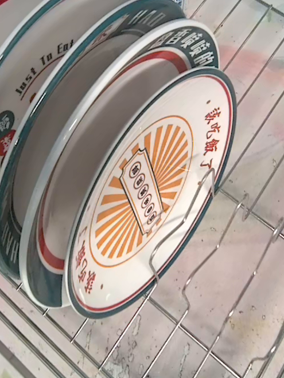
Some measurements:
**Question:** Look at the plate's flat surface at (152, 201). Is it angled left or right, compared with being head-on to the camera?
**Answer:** Right.

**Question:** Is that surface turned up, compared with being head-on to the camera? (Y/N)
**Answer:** N

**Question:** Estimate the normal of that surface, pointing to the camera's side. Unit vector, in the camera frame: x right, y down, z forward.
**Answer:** x=0.72, y=0.42, z=-0.55

